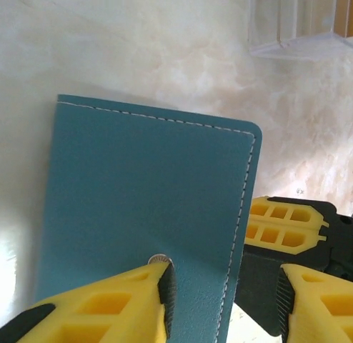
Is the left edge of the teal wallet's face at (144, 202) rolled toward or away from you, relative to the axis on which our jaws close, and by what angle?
11° away
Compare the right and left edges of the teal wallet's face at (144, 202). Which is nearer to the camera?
Right
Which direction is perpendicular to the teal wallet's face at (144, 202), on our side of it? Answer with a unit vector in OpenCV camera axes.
x=-0.36, y=0.06, z=-0.93
